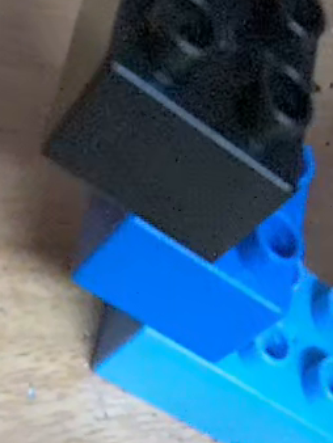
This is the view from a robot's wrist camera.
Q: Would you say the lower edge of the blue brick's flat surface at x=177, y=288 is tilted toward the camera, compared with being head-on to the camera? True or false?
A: False
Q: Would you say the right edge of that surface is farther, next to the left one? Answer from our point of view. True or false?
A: False
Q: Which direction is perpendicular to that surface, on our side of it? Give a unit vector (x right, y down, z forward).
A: x=-0.14, y=0.73, z=-0.67
